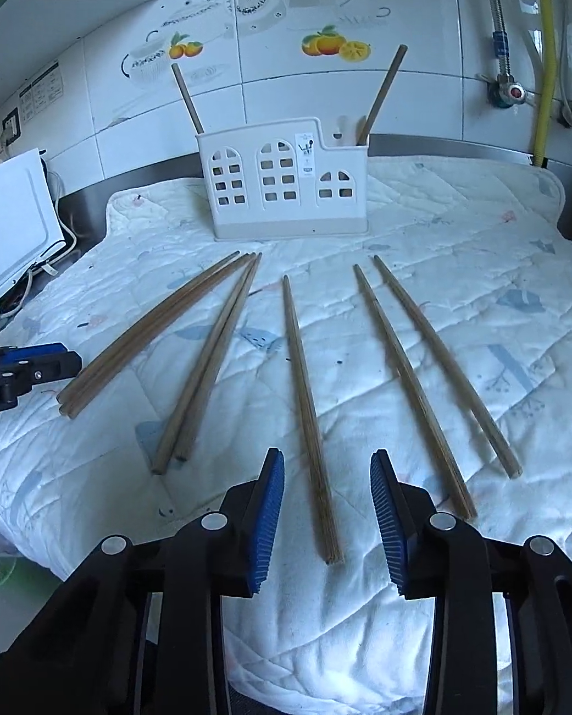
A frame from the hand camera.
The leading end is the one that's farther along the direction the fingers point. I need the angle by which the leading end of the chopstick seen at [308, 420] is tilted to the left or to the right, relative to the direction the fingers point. left by 11°
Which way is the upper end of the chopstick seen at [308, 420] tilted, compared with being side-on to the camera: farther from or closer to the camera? farther
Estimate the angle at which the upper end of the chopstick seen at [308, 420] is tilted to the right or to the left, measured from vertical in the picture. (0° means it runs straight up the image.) left by 10°
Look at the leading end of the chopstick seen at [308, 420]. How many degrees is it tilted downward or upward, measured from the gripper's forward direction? up by 28°
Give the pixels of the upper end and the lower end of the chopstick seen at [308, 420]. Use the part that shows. [284, 275] and [336, 563]
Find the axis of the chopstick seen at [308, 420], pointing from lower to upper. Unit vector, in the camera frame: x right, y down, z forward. [-0.08, -0.63, 0.77]
